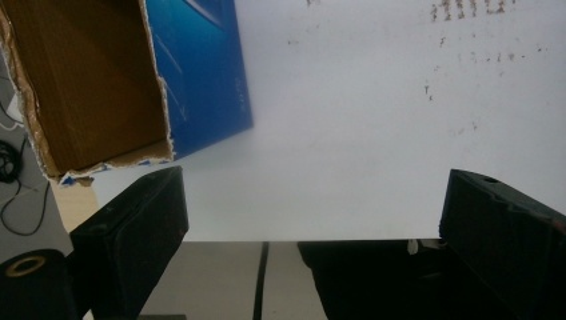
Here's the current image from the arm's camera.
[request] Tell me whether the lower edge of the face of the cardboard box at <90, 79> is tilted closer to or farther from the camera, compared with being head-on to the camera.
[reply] closer
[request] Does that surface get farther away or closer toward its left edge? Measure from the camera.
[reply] closer
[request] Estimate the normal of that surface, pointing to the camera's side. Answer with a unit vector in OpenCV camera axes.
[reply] x=0.97, y=-0.10, z=-0.20
